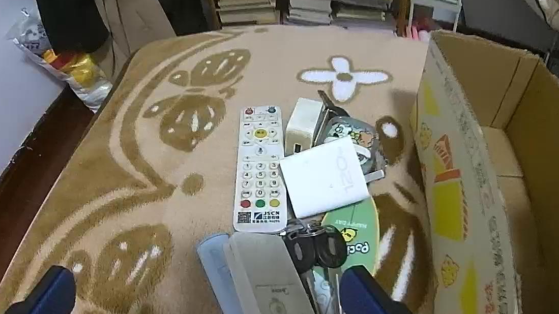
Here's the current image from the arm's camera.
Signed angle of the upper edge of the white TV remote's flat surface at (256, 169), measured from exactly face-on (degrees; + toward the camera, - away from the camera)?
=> -40
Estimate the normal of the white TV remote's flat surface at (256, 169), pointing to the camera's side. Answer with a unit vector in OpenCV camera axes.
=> [-0.03, -0.67, -0.75]
